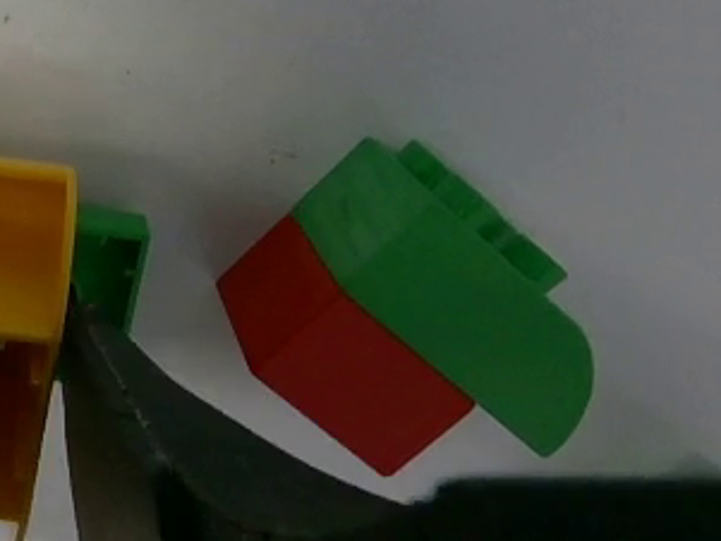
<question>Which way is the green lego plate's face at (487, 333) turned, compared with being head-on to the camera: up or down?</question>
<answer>Down.</answer>
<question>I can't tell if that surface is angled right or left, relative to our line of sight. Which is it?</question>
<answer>Right.</answer>
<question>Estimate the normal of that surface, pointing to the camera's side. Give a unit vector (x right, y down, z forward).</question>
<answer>x=0.31, y=0.37, z=-0.87</answer>
